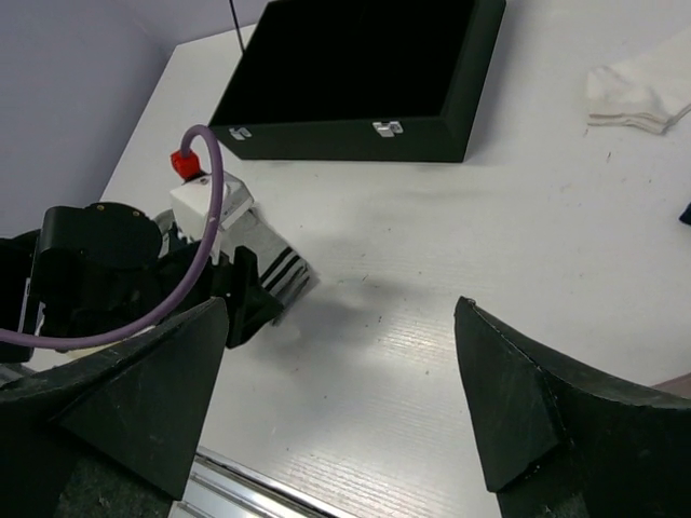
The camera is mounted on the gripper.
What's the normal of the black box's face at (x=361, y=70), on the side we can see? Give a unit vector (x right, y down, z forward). (-0.45, -0.39, -0.80)
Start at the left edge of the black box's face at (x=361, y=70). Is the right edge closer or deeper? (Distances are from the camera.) Closer.
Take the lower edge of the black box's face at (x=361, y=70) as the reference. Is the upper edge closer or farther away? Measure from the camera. Farther away.
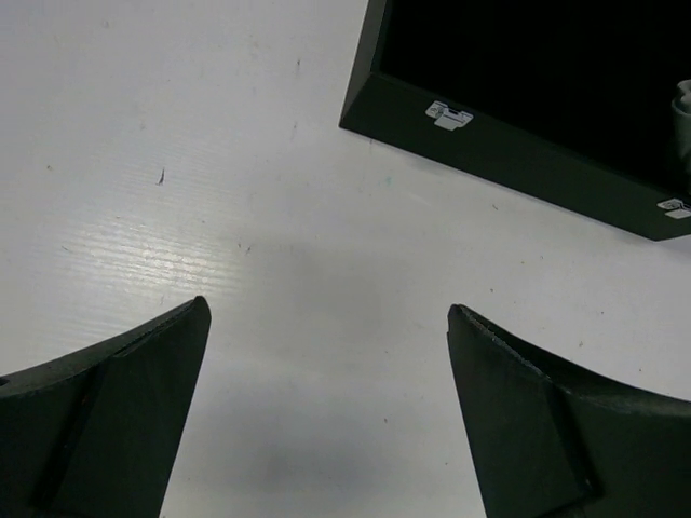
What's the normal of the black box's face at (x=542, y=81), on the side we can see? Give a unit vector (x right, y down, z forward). (0.27, -0.11, -0.96)
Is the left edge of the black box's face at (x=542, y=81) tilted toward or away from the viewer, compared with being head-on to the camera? Toward.
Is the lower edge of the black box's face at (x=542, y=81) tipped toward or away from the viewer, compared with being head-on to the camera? Toward.
